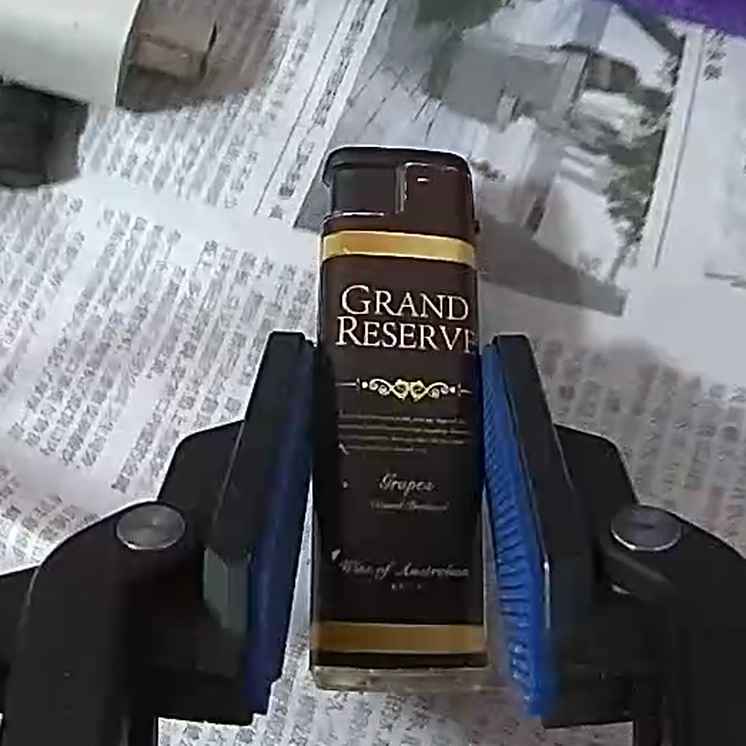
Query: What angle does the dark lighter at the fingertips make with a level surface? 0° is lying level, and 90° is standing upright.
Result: 3°.
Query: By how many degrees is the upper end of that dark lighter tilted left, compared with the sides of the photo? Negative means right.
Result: 0
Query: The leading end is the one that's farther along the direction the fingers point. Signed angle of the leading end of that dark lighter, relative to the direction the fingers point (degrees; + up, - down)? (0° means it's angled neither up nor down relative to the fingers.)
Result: 44
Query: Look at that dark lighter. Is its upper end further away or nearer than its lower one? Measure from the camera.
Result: Further away.
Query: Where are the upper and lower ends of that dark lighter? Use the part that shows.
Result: (398, 146) and (399, 690)
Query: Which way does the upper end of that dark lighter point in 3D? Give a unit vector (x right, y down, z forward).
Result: (0.01, -0.96, 0.28)
